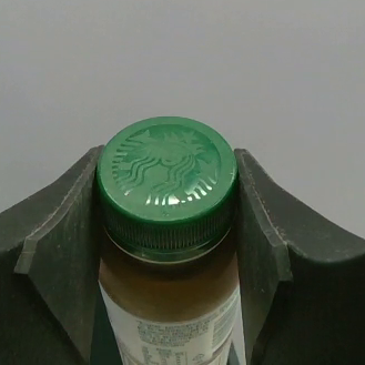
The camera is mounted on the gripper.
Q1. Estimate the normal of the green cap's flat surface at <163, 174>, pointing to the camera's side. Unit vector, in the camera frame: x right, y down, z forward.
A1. [-0.02, -0.59, -0.81]

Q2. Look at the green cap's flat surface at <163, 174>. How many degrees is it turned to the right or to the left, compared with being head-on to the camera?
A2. Left by 4 degrees.

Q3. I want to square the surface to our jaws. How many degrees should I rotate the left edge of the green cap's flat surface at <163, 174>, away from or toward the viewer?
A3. 0 degrees.

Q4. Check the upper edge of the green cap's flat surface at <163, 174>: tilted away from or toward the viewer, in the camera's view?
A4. Away.

